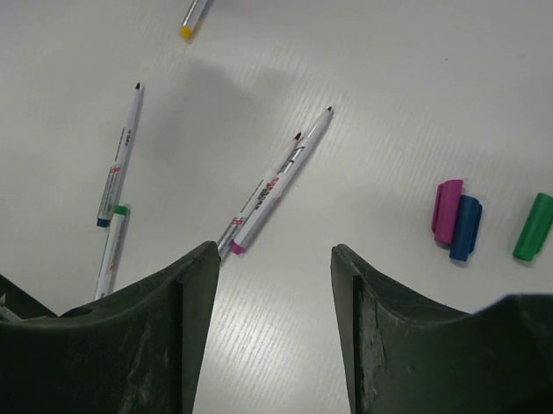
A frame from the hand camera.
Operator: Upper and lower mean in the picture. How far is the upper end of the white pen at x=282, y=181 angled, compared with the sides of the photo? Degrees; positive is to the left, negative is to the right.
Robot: -34
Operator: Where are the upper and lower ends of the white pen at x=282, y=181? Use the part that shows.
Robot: x=331, y=107 and x=234, y=253
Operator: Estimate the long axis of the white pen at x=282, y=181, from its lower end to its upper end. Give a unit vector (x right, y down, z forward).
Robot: x=0.55, y=-0.83, z=-0.04
